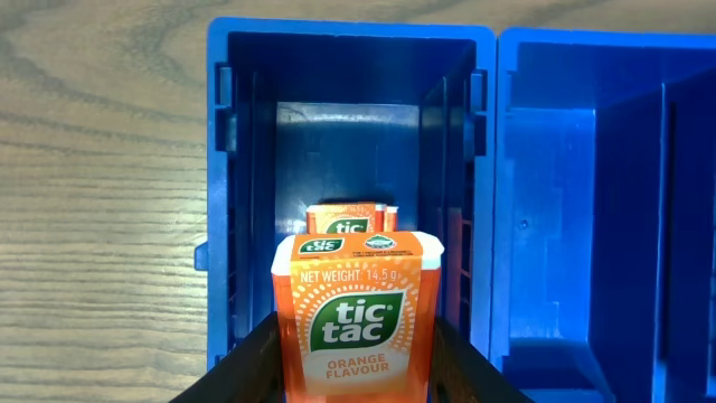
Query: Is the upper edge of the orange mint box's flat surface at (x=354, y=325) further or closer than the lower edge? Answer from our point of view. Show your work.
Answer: Normal (right, down, forward): [0.07, 0.21, -0.98]
Result: closer
